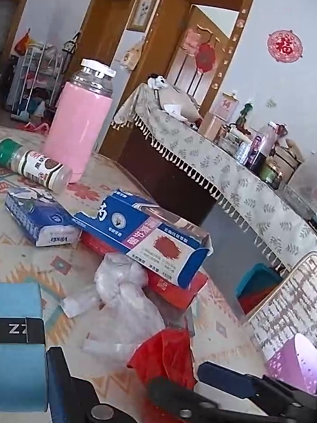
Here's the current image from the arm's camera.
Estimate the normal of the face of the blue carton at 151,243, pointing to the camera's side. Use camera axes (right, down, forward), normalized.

x=-0.39, y=0.17, z=-0.90

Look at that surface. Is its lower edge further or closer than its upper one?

Further

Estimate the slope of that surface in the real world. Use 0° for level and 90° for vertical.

87 deg

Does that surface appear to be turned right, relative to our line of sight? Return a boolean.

False

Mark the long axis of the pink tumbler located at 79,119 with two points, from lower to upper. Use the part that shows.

57,177 and 100,62

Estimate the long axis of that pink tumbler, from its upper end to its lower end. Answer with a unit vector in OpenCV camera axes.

x=-0.49, y=0.82, z=0.28

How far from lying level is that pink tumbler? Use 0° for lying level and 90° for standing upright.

88 deg

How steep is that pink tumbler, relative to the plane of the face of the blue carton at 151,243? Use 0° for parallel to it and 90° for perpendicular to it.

4 deg

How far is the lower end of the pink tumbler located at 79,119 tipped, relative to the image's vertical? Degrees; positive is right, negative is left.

-20

